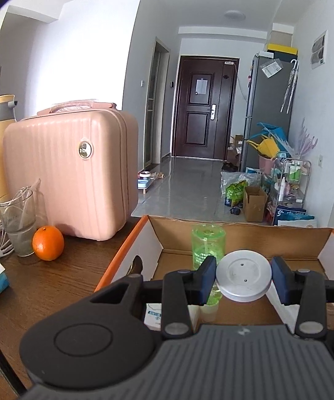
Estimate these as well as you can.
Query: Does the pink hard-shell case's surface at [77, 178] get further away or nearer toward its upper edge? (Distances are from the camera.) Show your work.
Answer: Normal (right, down, forward): (-0.19, 0.39, -0.90)
Result: nearer
